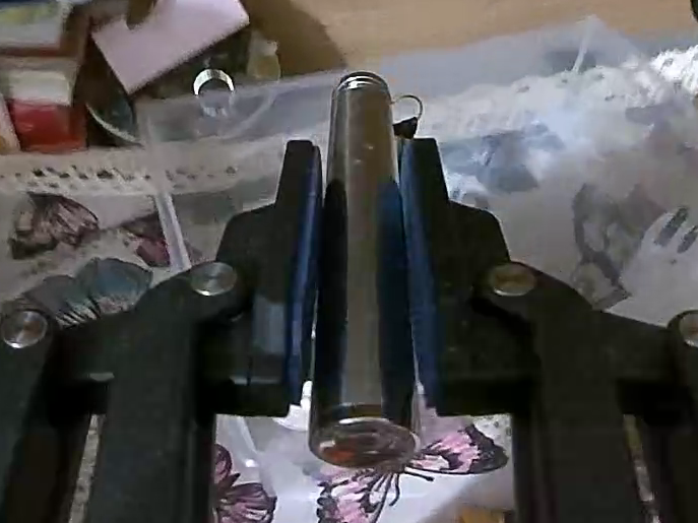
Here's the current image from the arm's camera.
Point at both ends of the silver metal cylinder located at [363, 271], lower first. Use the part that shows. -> [362, 467] and [364, 72]
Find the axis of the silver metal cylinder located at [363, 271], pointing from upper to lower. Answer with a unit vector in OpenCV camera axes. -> [-0.02, 0.74, -0.68]
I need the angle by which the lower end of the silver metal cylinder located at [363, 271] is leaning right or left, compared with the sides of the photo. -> 0°
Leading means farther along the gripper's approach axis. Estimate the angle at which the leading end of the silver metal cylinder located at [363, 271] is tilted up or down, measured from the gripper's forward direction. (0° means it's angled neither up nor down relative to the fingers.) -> 8° up
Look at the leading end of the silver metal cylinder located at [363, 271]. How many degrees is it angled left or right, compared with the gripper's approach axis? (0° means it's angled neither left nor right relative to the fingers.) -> 1° right
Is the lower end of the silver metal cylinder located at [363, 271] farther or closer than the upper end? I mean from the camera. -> closer
